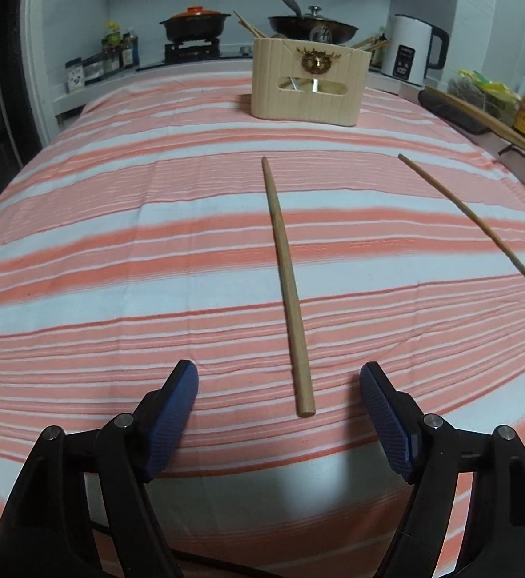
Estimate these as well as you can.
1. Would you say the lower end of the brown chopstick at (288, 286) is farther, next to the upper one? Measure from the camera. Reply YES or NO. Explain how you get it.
Ends: lower (308, 416); upper (266, 156)
Axis, upper to lower (right, down, forward): [0.07, 0.79, -0.61]
Result: NO
